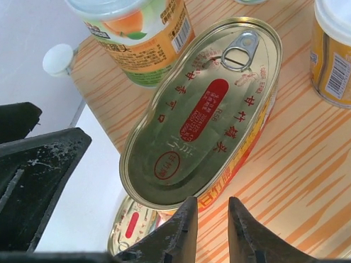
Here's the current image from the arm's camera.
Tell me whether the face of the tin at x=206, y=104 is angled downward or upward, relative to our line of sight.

up

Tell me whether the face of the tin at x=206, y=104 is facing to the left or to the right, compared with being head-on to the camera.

left

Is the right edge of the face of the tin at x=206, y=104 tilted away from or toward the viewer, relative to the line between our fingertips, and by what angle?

15° toward

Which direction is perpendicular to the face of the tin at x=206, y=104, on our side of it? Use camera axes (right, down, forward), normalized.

x=-0.37, y=-0.43, z=-0.83

